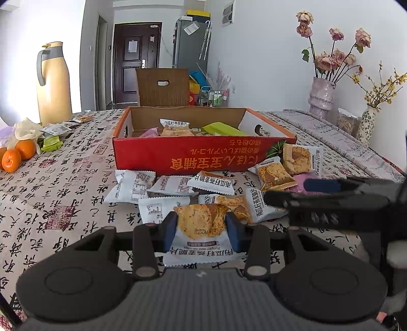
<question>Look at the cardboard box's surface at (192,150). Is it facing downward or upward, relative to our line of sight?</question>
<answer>downward</answer>
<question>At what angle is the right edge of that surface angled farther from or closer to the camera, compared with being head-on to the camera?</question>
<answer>farther from the camera by 13 degrees</answer>
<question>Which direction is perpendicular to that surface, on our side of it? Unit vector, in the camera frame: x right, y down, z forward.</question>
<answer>(0.24, 0.53, -0.81)</answer>
